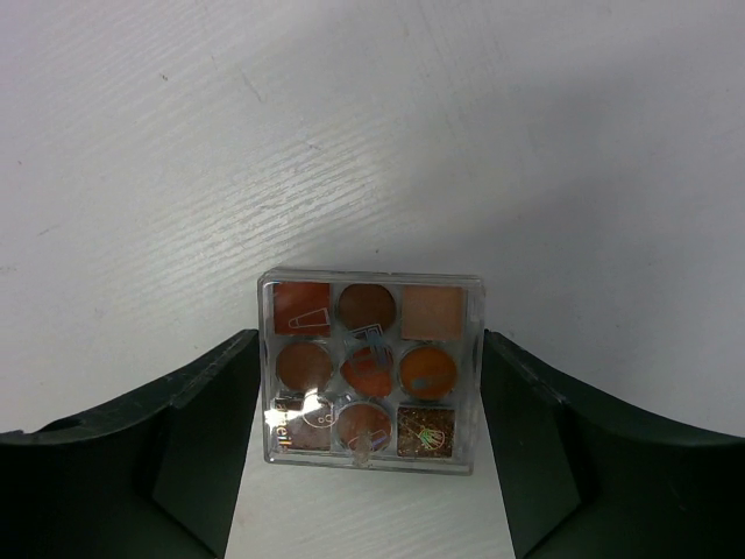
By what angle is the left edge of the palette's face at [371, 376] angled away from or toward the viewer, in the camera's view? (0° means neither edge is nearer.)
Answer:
away by 2 degrees
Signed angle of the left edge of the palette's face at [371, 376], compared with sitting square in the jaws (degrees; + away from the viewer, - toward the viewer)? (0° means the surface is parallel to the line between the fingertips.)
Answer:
1
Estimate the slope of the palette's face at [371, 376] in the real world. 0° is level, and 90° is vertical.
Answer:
3 degrees
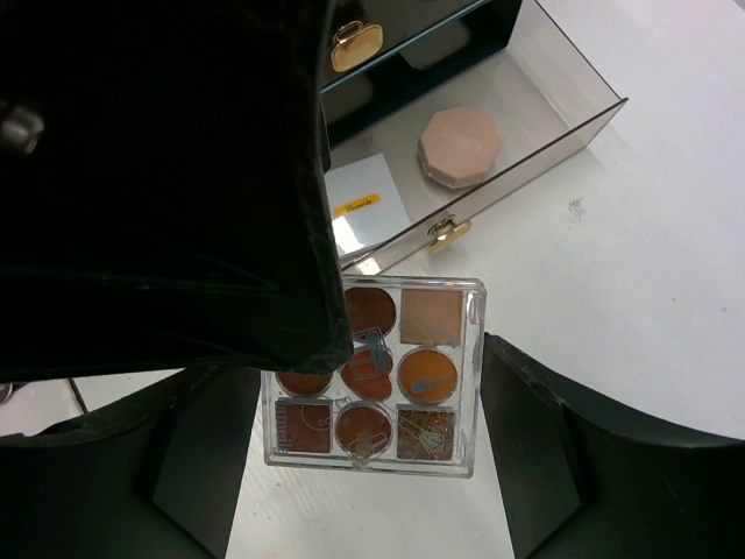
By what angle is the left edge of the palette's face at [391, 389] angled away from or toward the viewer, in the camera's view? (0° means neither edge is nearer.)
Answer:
away by 3 degrees
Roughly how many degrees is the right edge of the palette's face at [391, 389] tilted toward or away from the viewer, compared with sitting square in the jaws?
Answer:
toward by 4 degrees
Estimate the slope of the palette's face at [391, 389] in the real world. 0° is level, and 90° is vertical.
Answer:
18 degrees
